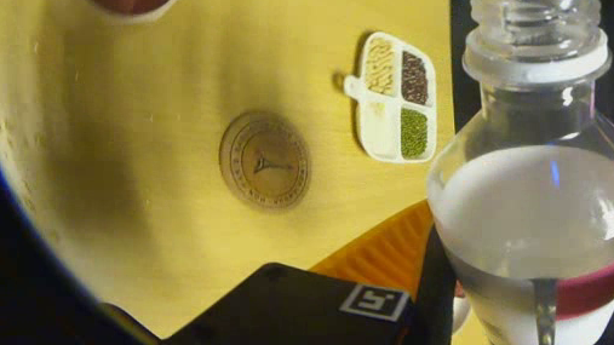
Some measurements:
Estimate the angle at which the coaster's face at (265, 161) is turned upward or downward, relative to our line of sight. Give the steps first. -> Normal (right, down, forward): [0.64, -0.01, -0.77]
Result: Up by 1°
